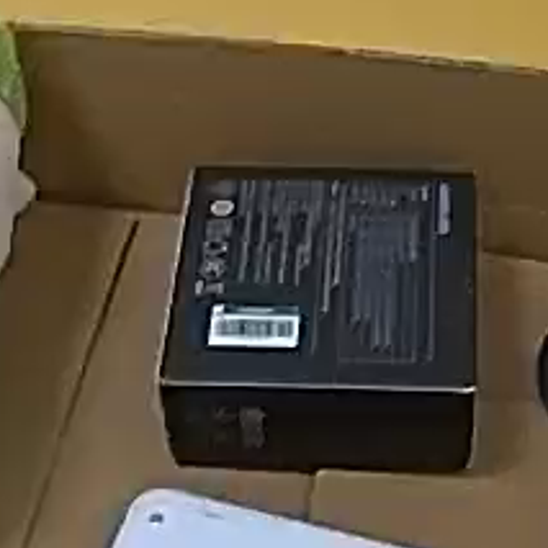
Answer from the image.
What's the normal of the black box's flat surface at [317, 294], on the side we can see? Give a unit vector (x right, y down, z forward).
[-0.04, -0.67, -0.74]
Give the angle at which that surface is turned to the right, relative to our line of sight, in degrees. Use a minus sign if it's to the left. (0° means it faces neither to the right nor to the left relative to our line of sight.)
-1
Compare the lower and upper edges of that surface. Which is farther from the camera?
the upper edge
